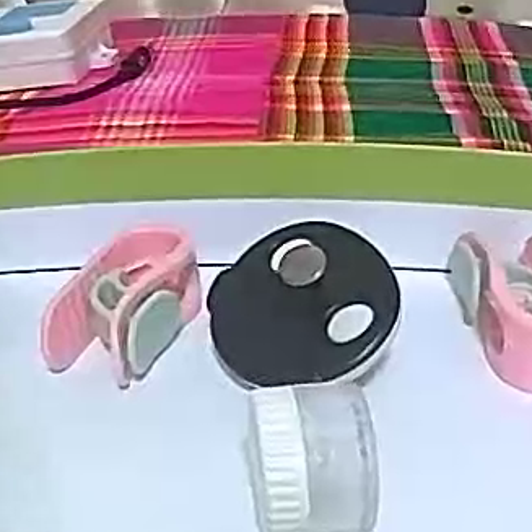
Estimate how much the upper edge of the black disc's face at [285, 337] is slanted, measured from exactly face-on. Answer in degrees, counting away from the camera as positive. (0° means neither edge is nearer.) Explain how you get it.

Normal (right, down, forward): x=-0.41, y=-0.57, z=-0.71
Result: 35

